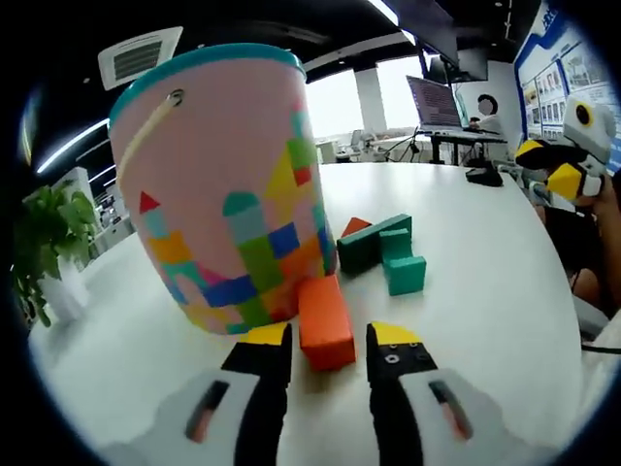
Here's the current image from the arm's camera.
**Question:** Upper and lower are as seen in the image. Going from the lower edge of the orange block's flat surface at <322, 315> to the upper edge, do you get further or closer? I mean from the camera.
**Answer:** further

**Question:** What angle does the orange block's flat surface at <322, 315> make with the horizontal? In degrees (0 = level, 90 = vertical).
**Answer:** 1°

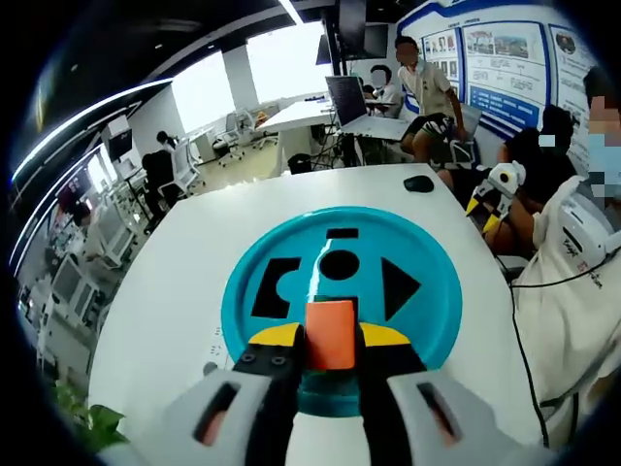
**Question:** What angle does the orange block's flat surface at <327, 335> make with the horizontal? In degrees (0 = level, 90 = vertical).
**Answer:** 14°

